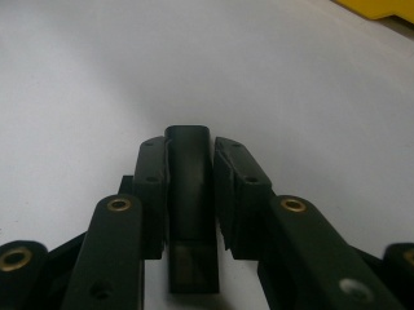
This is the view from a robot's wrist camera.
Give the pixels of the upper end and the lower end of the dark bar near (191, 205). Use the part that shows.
(189, 125) and (193, 292)

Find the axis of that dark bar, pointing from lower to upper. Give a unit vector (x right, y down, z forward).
(-0.05, -0.90, 0.43)

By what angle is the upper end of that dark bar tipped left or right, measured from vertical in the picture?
Left by 2 deg

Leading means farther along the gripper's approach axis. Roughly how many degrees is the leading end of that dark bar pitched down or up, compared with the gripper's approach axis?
Up by 46 deg

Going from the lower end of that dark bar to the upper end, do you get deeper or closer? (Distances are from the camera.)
Deeper

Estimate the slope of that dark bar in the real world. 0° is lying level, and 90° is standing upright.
4 deg

